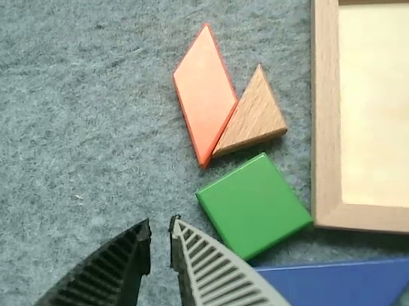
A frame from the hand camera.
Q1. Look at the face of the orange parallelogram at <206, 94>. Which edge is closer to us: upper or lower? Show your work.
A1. Normal (right, down, forward): [-0.09, -0.33, -0.94]
Result: the lower edge

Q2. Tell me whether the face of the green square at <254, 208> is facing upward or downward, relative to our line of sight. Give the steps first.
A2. Normal (right, down, forward): [-0.08, -0.33, -0.94]
Result: upward

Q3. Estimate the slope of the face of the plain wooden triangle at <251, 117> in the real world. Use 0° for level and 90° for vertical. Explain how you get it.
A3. Normal (right, down, forward): [-0.08, -0.33, -0.94]
Up: [-0.10, -0.33, -0.94]
Result: 1 degree

